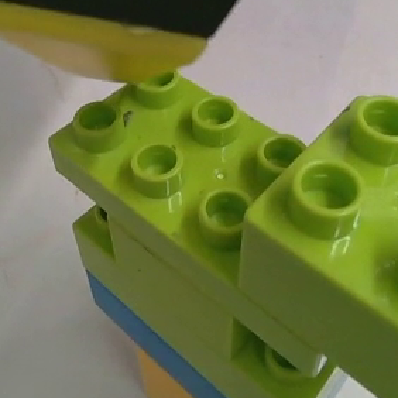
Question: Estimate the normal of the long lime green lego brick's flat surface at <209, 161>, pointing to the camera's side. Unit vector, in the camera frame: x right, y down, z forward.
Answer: (-0.08, -0.53, -0.85)

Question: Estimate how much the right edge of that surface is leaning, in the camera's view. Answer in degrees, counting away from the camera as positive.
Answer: -5

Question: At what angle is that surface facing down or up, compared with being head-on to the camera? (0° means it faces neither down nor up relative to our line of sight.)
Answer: Up by 36 degrees

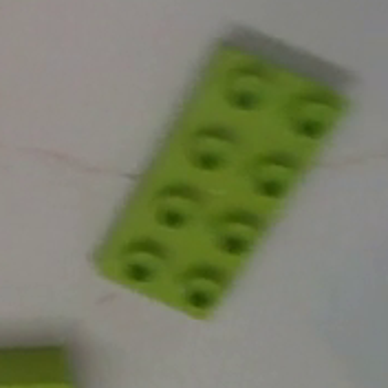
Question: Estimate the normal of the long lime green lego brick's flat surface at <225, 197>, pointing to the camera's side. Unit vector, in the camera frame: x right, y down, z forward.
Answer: (0.14, 0.25, -0.96)

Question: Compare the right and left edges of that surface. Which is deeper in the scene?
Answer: Right

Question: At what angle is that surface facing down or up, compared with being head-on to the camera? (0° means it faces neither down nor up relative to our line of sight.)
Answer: Down by 15 degrees

